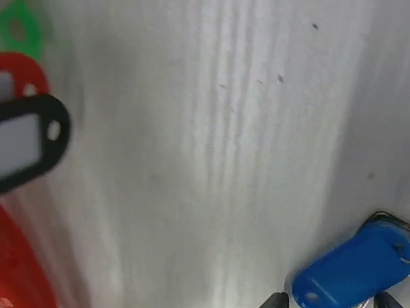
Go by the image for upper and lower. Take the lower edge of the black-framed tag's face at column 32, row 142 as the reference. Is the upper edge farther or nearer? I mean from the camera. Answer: nearer
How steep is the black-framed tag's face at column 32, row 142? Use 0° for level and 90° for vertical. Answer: 83°
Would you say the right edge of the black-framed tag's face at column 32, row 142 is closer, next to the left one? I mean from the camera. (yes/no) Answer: no
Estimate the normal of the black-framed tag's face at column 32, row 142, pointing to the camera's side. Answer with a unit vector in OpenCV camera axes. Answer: [0.86, 0.34, -0.38]
